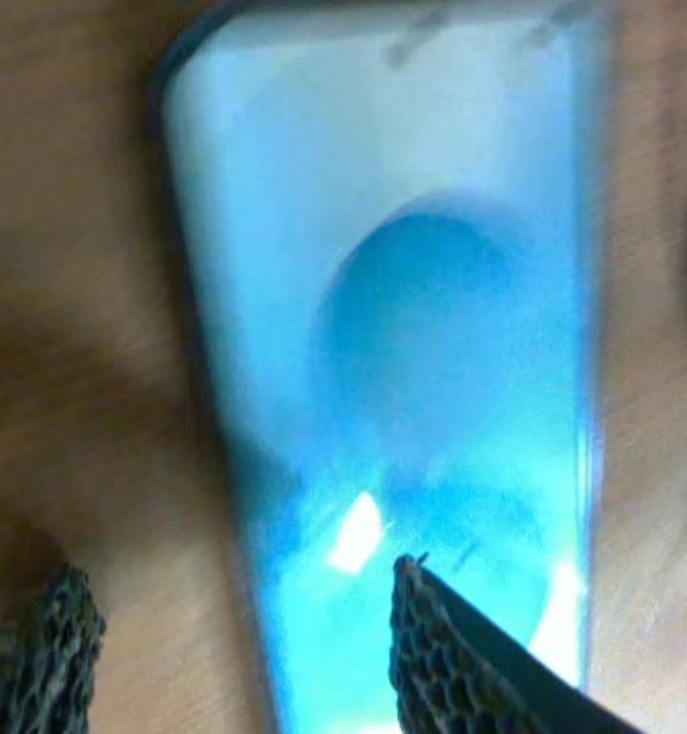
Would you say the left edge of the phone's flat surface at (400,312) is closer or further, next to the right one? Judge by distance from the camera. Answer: Closer.
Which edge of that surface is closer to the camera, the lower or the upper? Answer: The upper edge.
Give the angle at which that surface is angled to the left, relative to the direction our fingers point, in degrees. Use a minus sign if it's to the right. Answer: -25
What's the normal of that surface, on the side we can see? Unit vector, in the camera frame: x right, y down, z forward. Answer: [0.54, 0.23, -0.81]
